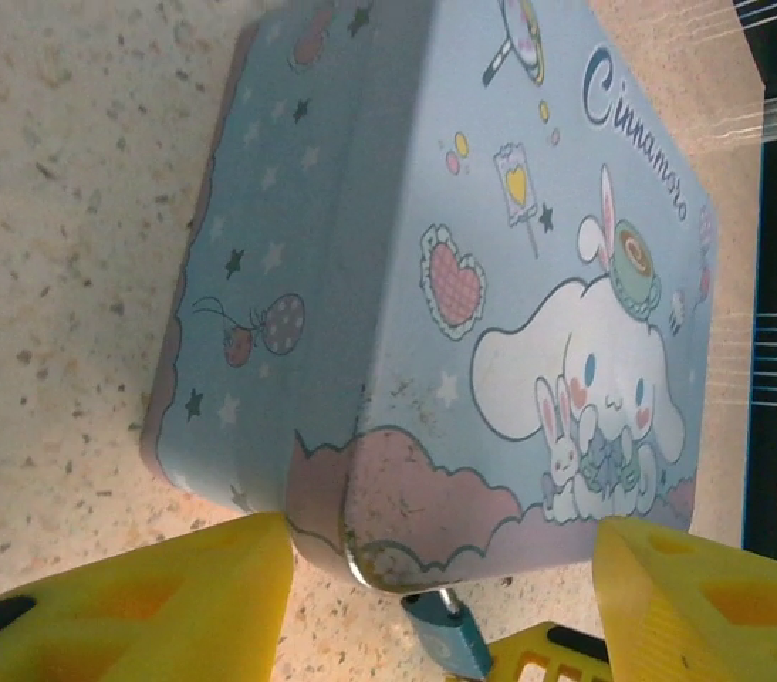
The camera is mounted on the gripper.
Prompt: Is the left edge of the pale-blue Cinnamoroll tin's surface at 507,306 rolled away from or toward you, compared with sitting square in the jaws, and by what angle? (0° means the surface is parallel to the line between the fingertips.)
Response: toward by 49°

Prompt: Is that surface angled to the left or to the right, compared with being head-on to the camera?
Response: right

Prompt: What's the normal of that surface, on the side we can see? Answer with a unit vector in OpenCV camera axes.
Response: x=0.69, y=0.02, z=-0.72

